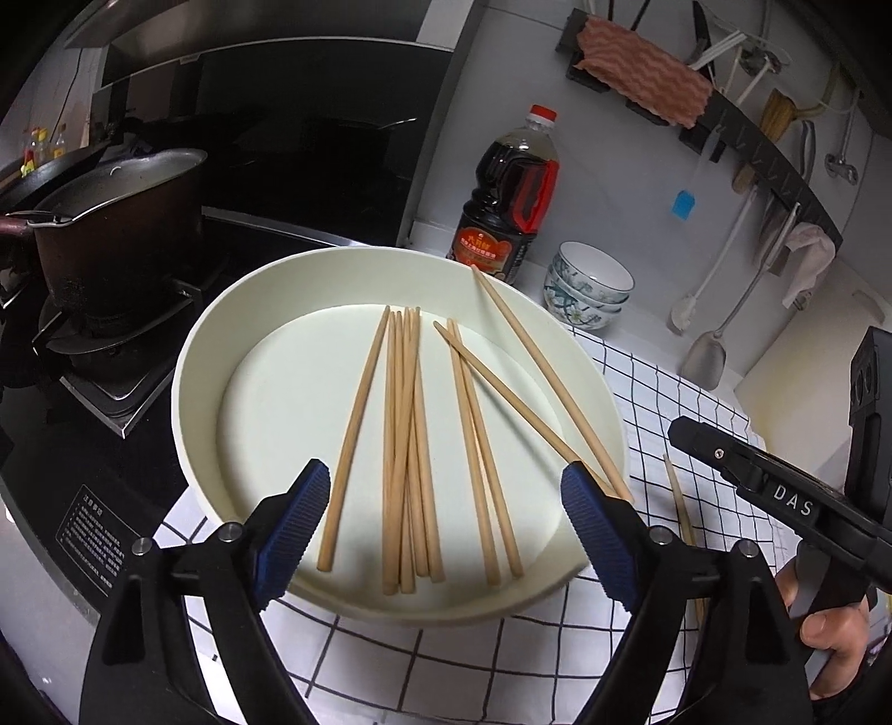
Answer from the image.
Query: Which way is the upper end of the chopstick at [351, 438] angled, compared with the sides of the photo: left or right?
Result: right
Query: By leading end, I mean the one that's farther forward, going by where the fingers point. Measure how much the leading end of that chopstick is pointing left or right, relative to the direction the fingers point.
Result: right by 2°
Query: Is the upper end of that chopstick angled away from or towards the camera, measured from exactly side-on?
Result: away
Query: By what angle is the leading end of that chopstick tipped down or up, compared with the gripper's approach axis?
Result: up by 29°
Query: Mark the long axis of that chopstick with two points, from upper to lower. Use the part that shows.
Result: [388, 306] and [322, 571]
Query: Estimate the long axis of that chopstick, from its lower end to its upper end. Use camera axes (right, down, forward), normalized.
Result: (0.03, -0.67, 0.74)
